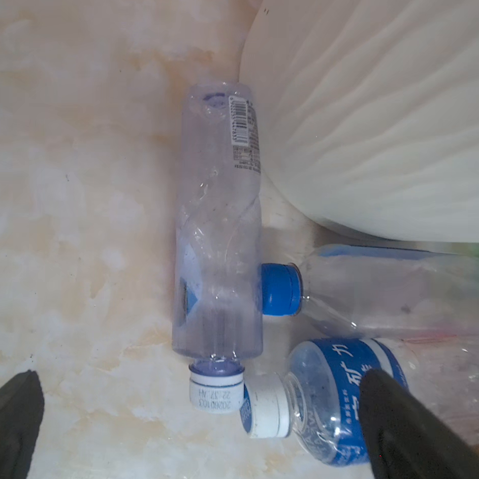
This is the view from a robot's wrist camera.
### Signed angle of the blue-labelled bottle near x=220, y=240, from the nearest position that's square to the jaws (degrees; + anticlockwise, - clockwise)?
-5

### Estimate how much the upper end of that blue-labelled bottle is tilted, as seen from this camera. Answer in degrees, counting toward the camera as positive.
0

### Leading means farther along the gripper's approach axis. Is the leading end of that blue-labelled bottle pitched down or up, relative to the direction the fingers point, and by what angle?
57° up

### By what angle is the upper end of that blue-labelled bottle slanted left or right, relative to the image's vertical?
3° right

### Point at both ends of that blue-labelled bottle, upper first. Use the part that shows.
x=228, y=83 and x=210, y=412

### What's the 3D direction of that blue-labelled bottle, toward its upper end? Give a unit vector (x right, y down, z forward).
(0.06, -1.00, 0.00)

